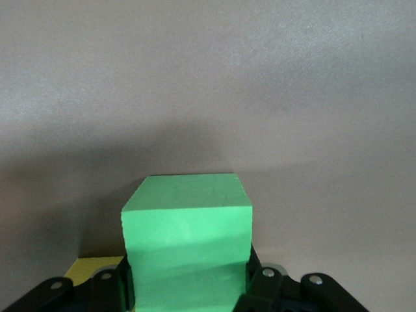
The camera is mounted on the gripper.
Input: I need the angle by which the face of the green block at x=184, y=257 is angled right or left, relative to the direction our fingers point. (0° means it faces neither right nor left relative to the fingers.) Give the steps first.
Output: Normal (right, down, forward): x=0.05, y=0.24, z=-0.97
Fingers: x=0.00, y=-0.11, z=0.99
Result: 3 degrees right
